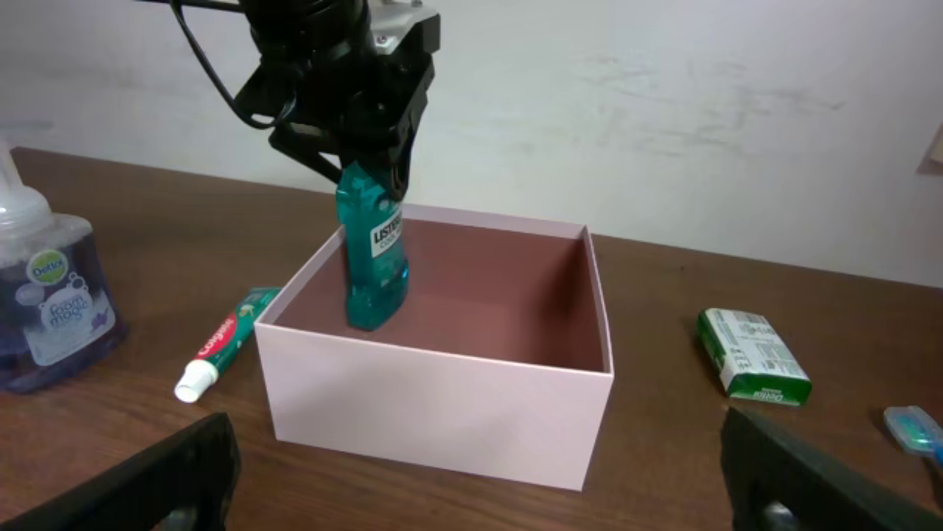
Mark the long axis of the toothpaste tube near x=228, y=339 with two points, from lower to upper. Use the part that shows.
x=182, y=400 and x=270, y=283

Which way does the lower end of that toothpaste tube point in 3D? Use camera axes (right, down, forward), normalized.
x=0.00, y=0.46, z=-0.89

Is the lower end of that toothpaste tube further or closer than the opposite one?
Closer

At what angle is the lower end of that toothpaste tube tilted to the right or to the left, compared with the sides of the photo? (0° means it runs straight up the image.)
To the left by 37°

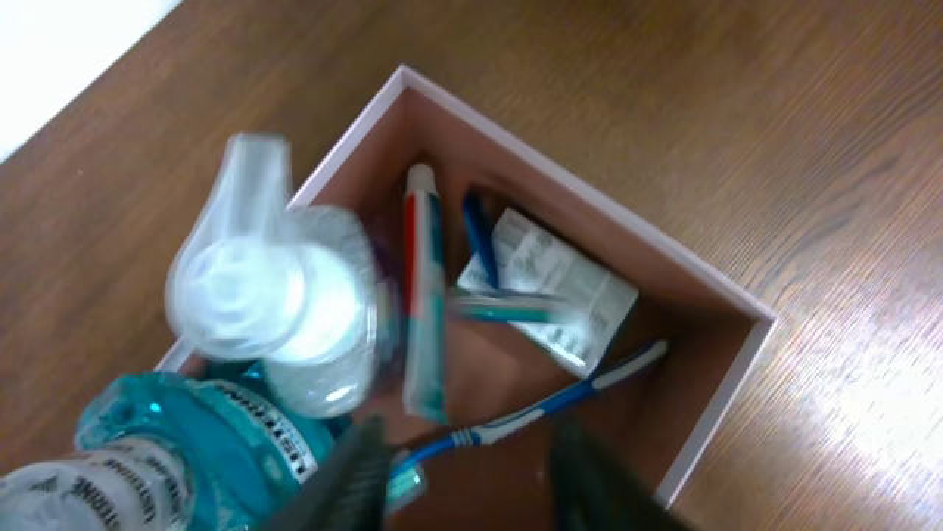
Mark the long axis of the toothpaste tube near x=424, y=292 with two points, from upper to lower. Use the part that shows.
x=421, y=164 and x=428, y=423

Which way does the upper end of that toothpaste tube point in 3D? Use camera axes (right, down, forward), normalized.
x=-0.06, y=-0.93, z=0.36

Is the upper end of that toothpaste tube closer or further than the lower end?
Further

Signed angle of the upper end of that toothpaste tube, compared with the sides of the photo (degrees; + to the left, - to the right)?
1

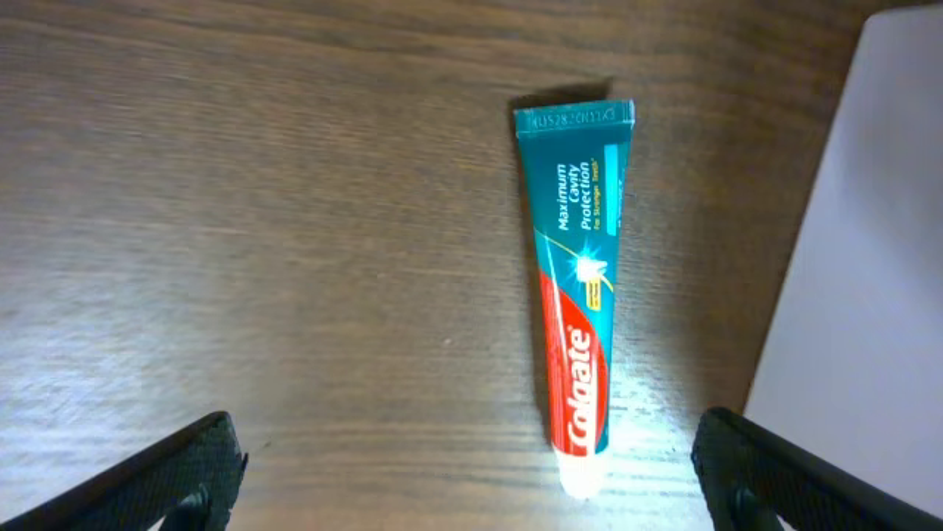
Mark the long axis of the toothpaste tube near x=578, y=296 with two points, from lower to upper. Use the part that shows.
x=579, y=497 and x=576, y=103

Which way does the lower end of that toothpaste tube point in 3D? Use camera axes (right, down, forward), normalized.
x=0.08, y=0.95, z=0.31

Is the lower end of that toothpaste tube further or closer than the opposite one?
Further

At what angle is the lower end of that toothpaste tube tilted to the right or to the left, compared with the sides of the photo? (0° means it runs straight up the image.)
0°

